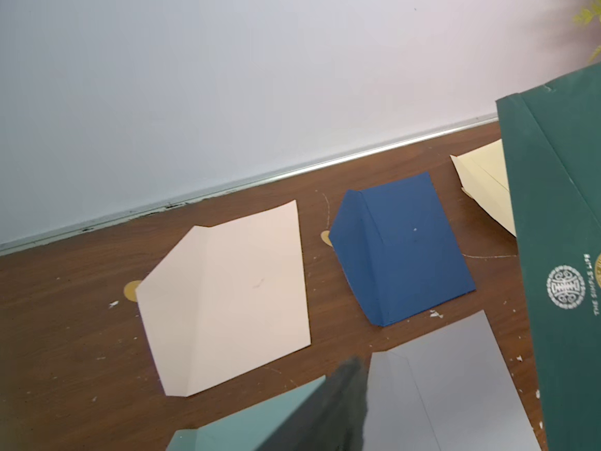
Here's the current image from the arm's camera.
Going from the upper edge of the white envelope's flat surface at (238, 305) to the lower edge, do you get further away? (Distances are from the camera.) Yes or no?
no
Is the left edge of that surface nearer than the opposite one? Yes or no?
no
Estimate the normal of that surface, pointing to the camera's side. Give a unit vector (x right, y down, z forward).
[-0.31, -0.66, -0.68]
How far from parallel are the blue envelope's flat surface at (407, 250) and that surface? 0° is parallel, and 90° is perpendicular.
1°
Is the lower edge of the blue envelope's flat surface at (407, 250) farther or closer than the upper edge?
closer
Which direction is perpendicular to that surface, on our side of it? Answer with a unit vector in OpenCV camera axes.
[-0.32, -0.65, -0.69]
